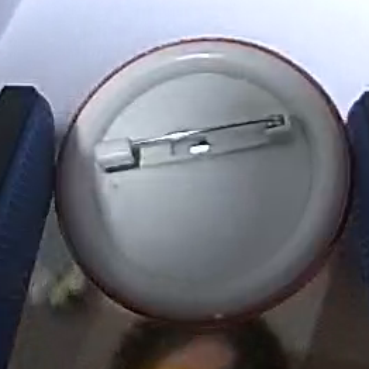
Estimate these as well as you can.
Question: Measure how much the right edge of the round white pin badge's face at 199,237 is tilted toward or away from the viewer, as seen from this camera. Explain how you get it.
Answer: Normal (right, down, forward): x=-0.15, y=-0.14, z=-0.98
Result: toward the viewer by 8 degrees

